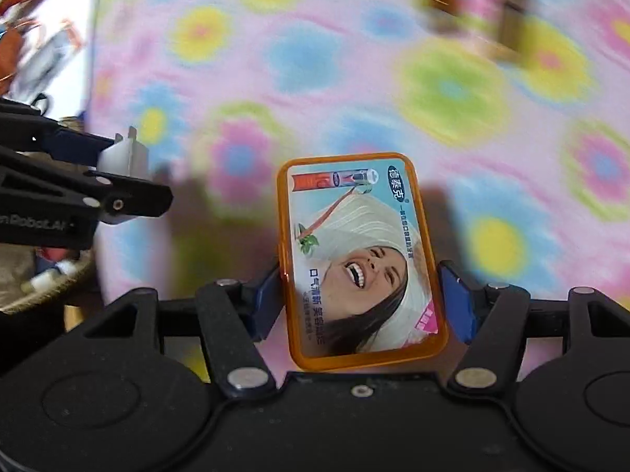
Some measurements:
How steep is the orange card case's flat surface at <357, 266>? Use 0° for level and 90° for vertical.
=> 13 degrees
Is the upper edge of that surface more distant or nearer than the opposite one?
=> more distant
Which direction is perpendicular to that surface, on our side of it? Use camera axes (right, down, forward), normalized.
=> x=-0.07, y=-0.23, z=-0.97
